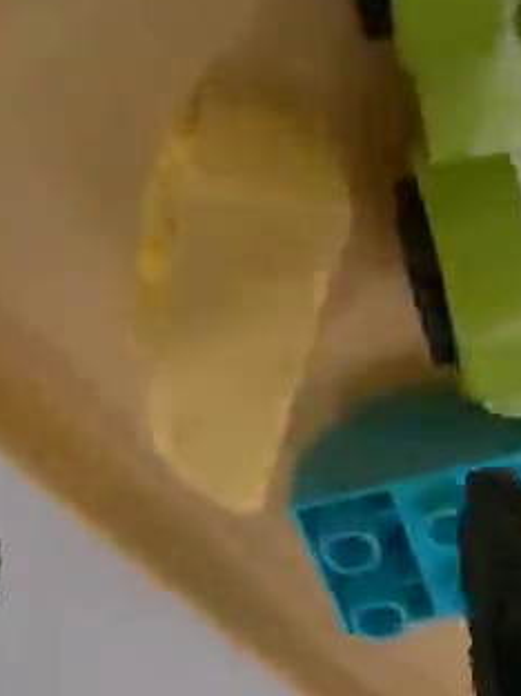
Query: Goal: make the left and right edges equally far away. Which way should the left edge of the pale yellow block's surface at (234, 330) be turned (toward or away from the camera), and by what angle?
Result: Turn it toward the camera by 4°.
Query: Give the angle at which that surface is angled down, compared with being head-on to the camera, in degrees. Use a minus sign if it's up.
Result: 32
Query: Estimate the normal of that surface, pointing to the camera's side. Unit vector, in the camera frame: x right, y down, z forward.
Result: (-0.03, 0.54, -0.84)
